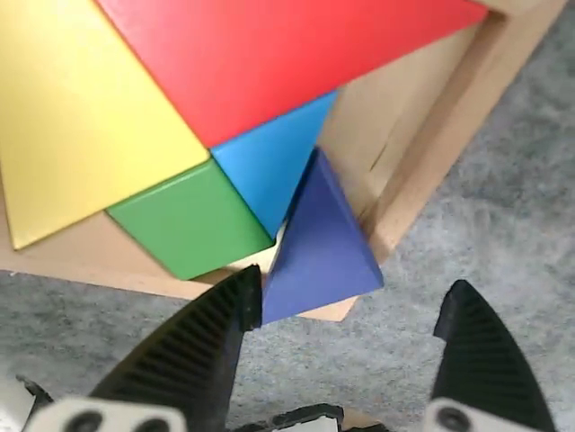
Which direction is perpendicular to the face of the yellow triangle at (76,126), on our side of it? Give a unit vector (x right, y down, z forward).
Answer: [0.02, 0.64, -0.77]
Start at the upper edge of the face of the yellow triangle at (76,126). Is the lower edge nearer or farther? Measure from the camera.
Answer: farther
